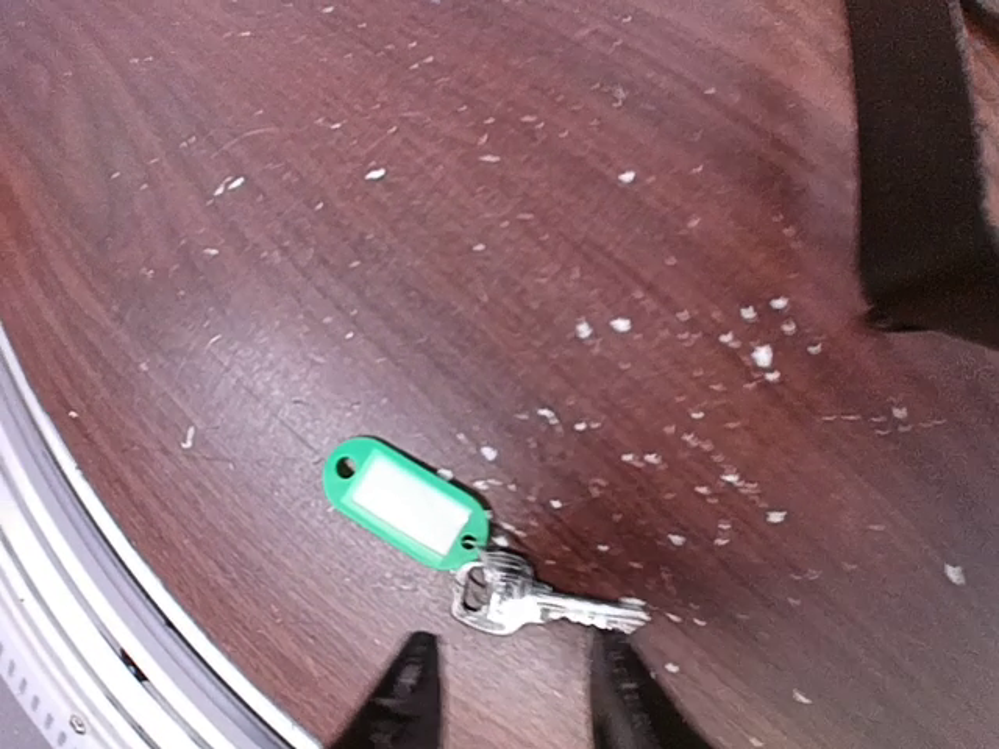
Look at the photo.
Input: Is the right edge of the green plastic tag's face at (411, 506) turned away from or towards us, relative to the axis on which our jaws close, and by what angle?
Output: 1 degree towards
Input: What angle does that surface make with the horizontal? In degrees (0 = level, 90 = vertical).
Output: 8 degrees
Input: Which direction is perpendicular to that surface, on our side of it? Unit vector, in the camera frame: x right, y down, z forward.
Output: [-0.05, -0.17, -0.98]
